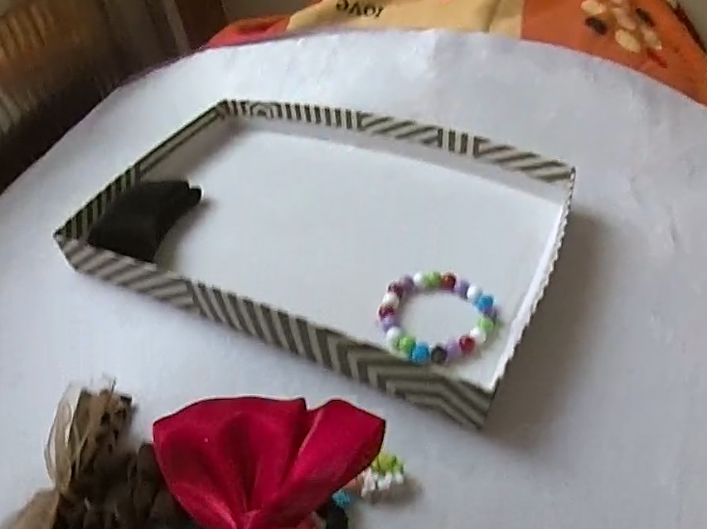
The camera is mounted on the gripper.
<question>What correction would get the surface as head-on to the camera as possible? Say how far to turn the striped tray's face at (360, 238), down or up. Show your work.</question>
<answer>Normal (right, down, forward): (-0.06, -0.74, -0.67)
Result: turn it down by 51°</answer>
